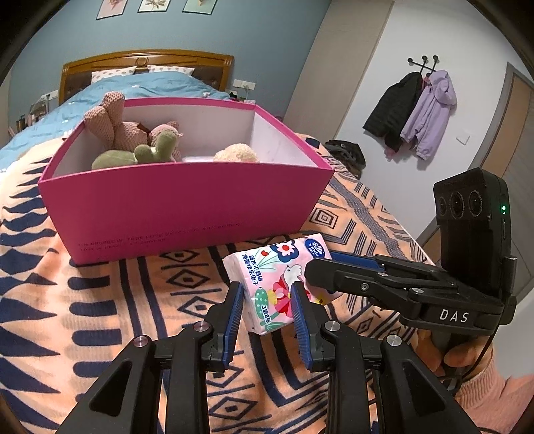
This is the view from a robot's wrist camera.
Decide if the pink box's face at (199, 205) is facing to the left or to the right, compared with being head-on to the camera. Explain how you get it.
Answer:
Normal (right, down, forward): x=0.41, y=0.70, z=-0.59
Result: Right
